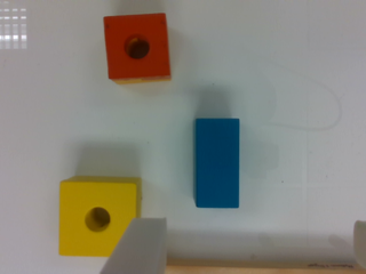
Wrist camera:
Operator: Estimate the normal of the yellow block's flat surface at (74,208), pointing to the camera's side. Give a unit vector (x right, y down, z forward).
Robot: x=-0.01, y=0.03, z=-1.00
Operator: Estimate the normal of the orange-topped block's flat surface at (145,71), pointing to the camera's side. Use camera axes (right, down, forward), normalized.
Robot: x=-0.01, y=0.05, z=-1.00
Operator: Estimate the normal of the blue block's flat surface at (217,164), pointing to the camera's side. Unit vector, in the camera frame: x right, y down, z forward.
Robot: x=-0.01, y=0.04, z=-1.00
